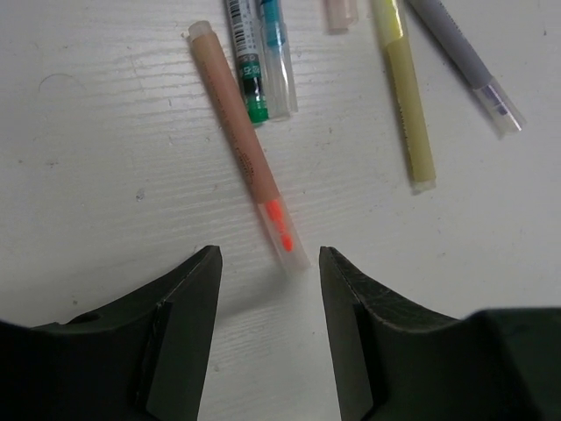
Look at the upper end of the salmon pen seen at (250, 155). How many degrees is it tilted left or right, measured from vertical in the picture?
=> 23 degrees left
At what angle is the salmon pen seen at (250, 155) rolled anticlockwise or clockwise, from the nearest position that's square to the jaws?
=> 27 degrees anticlockwise
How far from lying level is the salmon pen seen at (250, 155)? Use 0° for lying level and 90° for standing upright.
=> 0 degrees
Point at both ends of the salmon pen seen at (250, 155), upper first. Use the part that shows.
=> (194, 23) and (298, 271)
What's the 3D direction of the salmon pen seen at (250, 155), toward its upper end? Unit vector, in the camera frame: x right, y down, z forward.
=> [-0.38, -0.91, -0.19]
